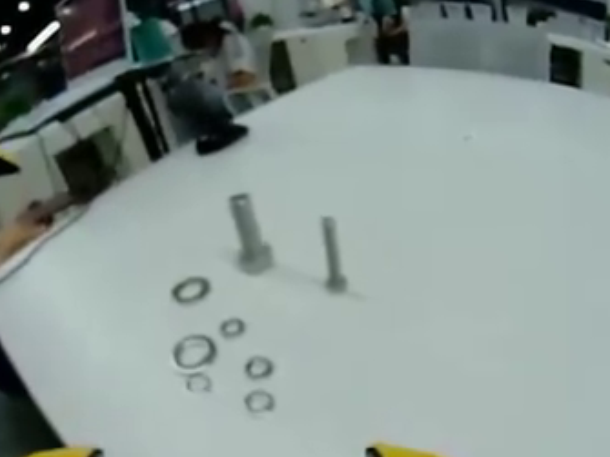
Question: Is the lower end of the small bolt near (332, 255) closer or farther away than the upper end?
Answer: Farther away.

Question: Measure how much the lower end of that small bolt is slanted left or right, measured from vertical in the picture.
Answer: 8 degrees right.

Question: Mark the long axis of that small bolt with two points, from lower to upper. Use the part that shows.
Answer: (337, 293) and (327, 216)

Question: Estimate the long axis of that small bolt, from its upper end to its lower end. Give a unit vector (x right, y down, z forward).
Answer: (0.16, 0.86, 0.49)

